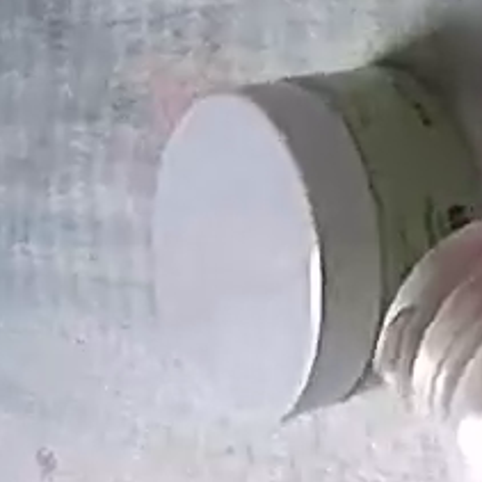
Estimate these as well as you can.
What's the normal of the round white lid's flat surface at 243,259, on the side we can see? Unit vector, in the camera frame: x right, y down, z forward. (-0.83, 0.17, -0.53)
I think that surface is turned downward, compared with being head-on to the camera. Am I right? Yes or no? Yes
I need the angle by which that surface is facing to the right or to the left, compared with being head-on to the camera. 57 degrees to the left
